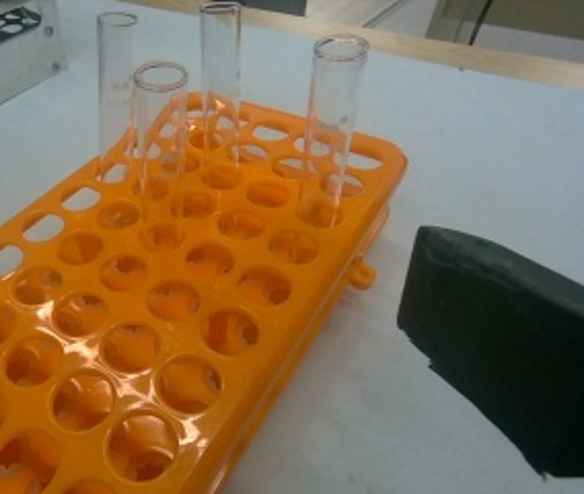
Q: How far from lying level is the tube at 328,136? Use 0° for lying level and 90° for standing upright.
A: 82°
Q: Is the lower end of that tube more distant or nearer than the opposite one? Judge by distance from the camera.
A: More distant
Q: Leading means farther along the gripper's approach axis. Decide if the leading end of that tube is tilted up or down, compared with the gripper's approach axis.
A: Down
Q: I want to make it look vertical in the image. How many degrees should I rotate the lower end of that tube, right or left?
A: Turn it 7° right
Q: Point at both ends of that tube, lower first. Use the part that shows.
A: 317,226 and 340,36
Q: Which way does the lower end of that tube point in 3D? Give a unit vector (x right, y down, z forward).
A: (-0.04, 0.63, 0.77)
